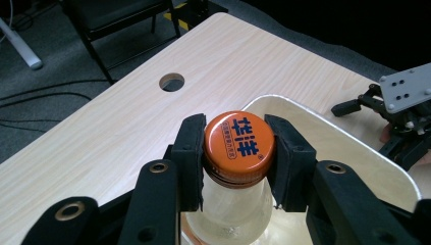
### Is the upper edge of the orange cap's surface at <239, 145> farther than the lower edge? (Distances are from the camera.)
Yes

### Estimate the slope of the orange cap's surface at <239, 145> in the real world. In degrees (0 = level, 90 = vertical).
3 degrees

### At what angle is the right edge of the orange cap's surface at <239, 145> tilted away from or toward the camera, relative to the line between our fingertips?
0 degrees

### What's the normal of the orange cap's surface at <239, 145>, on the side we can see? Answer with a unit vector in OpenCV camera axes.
[0.00, -0.58, -0.82]

